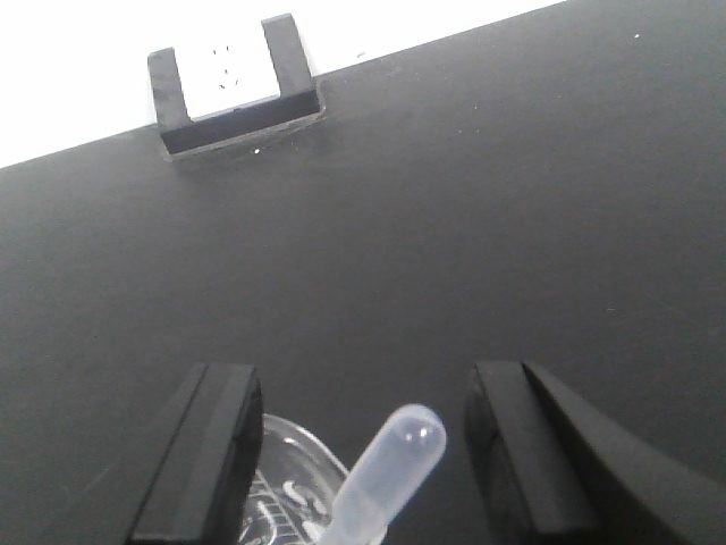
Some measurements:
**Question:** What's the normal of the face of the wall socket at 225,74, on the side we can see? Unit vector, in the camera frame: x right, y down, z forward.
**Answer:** [-0.08, -0.30, -0.95]

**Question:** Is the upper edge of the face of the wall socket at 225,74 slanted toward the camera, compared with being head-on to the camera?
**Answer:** No.

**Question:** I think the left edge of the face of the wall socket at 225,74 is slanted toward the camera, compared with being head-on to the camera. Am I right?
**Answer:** No.

